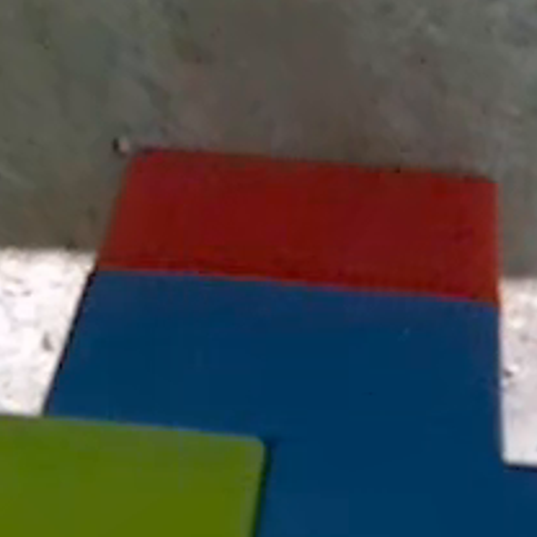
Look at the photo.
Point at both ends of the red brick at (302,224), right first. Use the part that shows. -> (506,241) and (100,207)
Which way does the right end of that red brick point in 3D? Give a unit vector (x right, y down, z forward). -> [1.00, 0.08, -0.03]
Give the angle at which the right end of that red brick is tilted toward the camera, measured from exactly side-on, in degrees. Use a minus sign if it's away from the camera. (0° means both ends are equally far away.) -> 1
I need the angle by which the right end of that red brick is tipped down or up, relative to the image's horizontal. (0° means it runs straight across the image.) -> 5 degrees down
